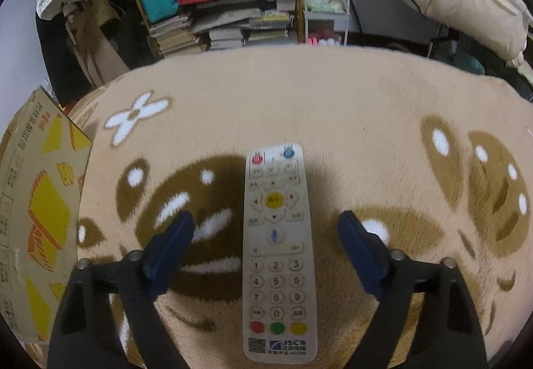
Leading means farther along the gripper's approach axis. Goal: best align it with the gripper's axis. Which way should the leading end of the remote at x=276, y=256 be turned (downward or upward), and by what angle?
turn it downward by 39°
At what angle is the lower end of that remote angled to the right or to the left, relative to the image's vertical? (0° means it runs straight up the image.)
to the right by 1°
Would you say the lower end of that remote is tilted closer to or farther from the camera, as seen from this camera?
closer to the camera
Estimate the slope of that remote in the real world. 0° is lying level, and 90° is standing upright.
2°
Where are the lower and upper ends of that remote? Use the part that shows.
x=278, y=364 and x=273, y=144
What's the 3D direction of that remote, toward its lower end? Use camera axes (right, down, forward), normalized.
[0.01, 0.88, -0.47]
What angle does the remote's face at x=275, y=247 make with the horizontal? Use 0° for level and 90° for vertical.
9°
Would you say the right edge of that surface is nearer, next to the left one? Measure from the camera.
yep
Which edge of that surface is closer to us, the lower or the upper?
the lower edge
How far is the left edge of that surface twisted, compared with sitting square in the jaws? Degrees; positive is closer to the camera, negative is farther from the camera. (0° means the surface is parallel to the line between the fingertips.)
-14
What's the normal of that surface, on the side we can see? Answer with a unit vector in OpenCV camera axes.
[-0.24, -0.46, -0.86]
